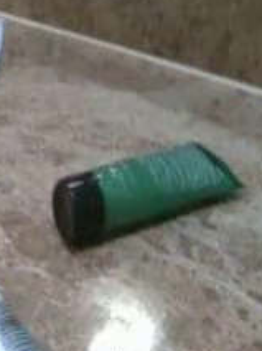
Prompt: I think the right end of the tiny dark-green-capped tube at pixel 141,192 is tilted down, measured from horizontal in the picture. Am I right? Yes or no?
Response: No.

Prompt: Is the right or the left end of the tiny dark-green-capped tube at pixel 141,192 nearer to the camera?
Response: Left.

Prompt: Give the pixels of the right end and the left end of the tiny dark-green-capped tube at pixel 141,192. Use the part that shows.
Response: 236,160 and 54,220

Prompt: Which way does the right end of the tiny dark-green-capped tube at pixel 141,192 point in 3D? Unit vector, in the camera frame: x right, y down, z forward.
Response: (0.81, -0.20, 0.55)

